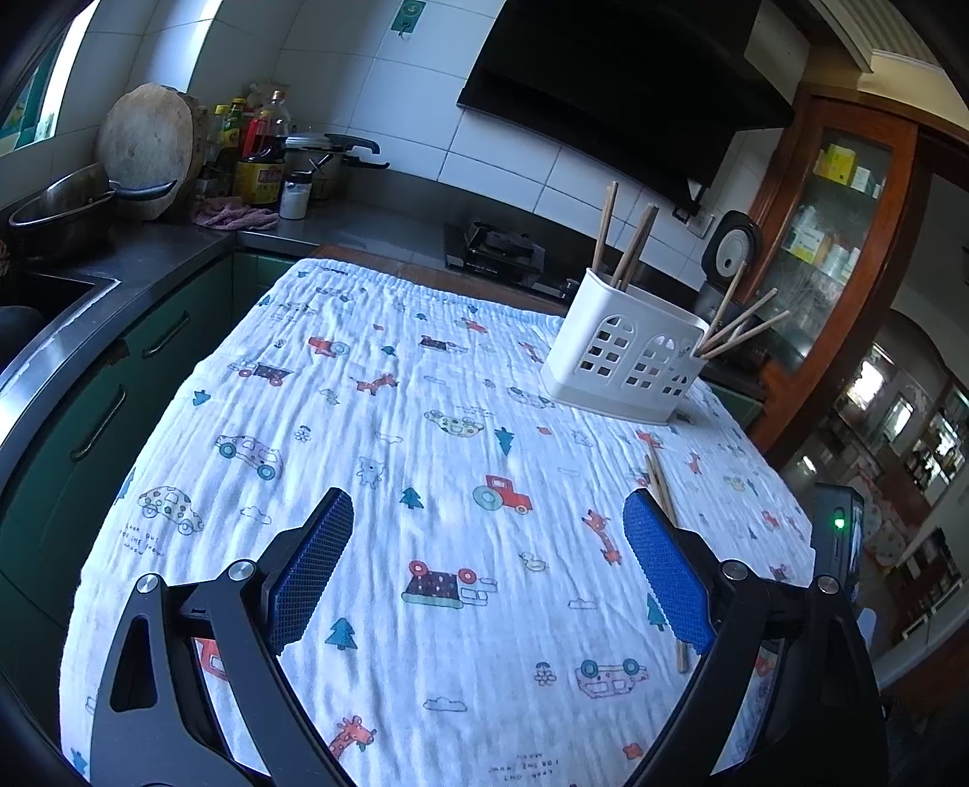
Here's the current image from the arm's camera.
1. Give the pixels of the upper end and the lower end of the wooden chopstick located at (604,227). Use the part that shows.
(614,181) and (593,273)
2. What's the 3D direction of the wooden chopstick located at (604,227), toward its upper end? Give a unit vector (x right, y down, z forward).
x=0.19, y=-0.91, z=-0.36
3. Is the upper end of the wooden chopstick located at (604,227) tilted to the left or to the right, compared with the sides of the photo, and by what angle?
to the right by 12°
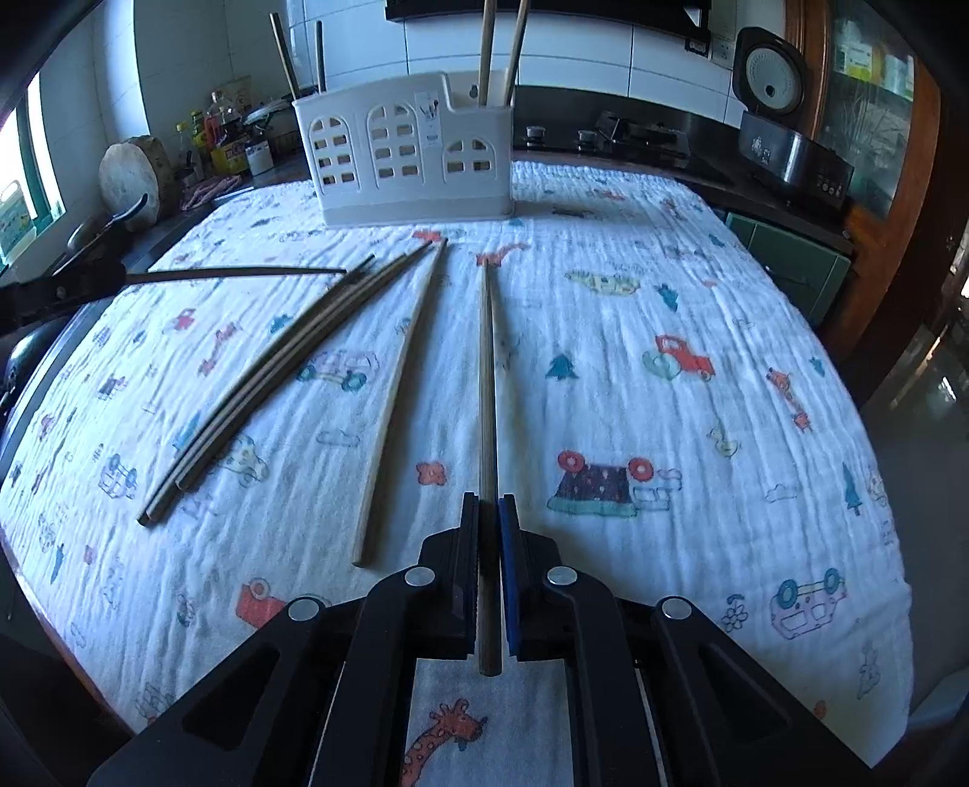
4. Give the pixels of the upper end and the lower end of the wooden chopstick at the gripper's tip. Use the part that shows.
(484,265) and (491,676)
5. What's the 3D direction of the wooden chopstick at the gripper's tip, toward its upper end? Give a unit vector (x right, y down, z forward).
x=-0.01, y=-0.73, z=0.69
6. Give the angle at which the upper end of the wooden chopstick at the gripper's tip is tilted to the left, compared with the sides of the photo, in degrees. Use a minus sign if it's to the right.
1
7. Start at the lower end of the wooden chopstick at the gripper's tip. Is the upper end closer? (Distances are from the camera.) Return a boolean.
false
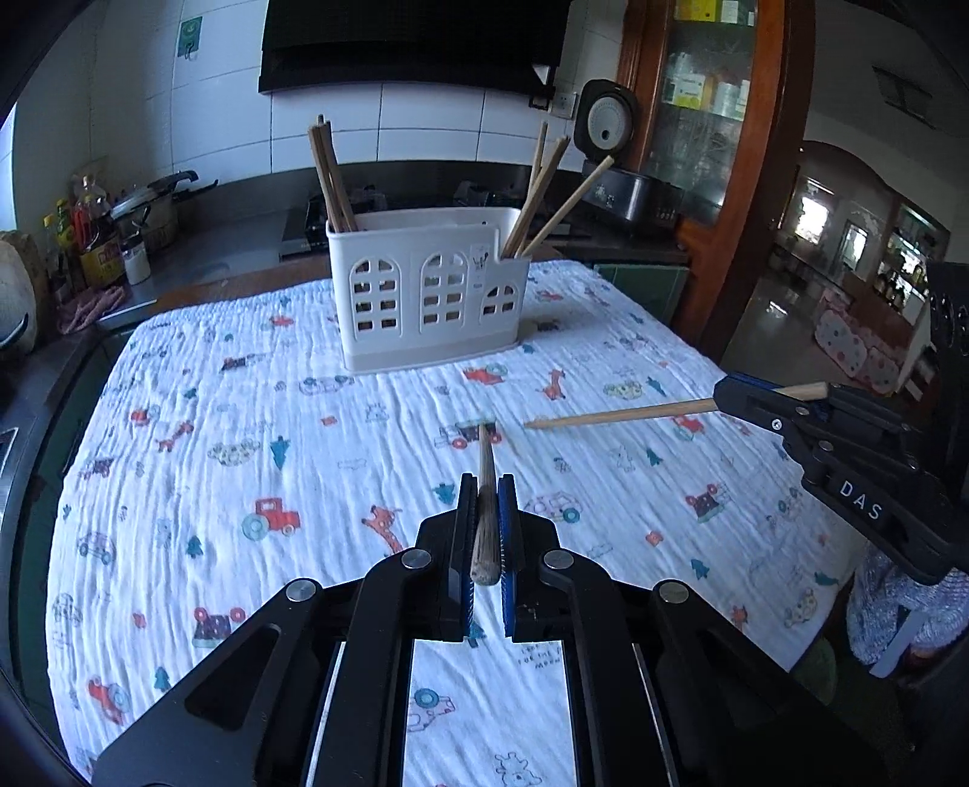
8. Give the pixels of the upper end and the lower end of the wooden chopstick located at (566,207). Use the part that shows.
(611,157) and (522,258)
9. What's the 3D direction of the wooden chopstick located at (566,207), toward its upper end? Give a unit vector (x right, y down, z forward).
x=0.49, y=-0.45, z=-0.75
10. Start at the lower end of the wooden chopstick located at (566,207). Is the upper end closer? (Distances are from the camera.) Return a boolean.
true
